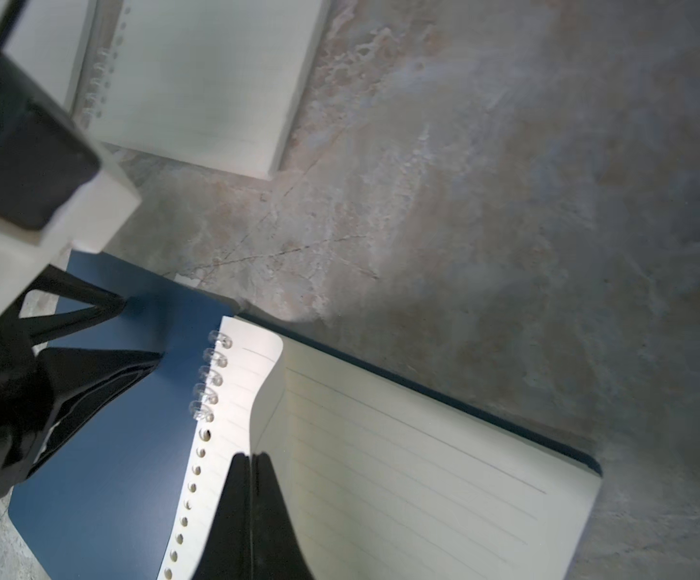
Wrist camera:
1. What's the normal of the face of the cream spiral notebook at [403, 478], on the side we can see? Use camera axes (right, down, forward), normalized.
x=-0.12, y=-0.05, z=-0.99
